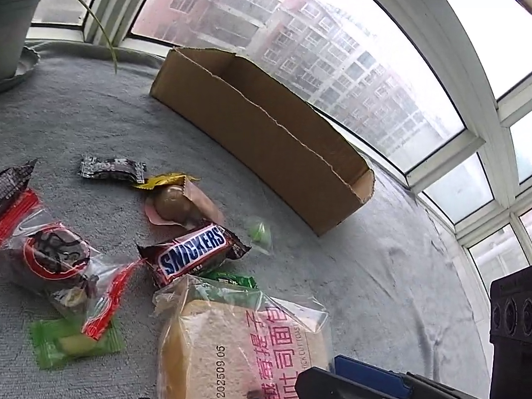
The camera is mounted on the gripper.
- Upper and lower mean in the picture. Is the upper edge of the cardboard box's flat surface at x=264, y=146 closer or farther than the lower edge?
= Closer
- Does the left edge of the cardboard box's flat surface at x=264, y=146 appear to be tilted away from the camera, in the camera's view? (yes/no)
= Yes
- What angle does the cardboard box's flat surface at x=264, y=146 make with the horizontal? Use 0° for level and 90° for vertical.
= 84 deg
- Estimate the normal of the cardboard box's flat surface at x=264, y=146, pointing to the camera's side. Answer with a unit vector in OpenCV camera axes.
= x=-0.40, y=0.42, z=-0.81
